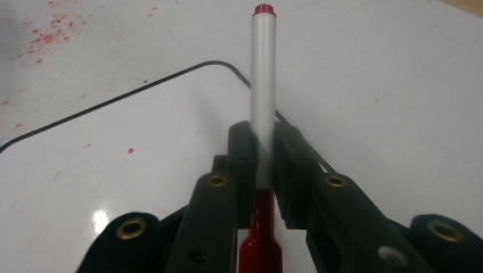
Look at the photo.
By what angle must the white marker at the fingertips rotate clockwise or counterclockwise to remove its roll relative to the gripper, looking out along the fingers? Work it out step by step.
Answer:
Ends: upper (261, 5); lower (265, 188)
Axis, lower to upper (right, down, forward): [-0.03, -1.00, -0.09]
Fingers: [-0.01, -0.31, 0.95]
Result: Turn it 2 deg CW
